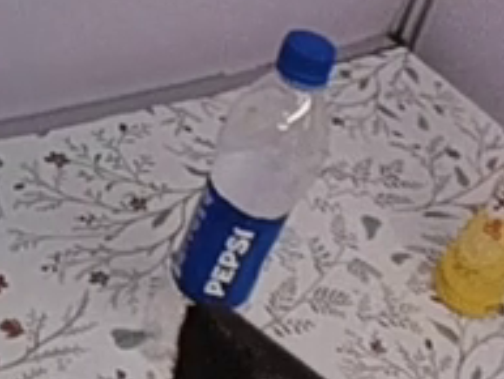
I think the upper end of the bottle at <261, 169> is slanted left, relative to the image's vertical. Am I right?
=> no
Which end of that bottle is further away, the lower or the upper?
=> lower
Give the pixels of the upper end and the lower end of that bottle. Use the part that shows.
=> <311, 31> and <201, 303>
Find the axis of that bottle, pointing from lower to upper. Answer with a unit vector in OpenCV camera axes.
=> (0.33, -0.82, -0.48)
